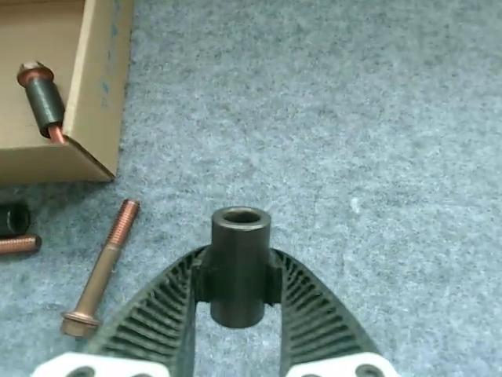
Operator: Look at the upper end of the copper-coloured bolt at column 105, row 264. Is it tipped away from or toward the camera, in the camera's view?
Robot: away from the camera
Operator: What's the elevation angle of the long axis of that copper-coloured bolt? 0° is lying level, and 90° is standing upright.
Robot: 6°
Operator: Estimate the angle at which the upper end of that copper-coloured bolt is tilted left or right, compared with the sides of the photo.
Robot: 23° right
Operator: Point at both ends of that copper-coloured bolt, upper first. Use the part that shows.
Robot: column 133, row 199 and column 74, row 336
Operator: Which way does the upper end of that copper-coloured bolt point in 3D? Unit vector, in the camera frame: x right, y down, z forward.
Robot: (0.23, -0.87, 0.44)
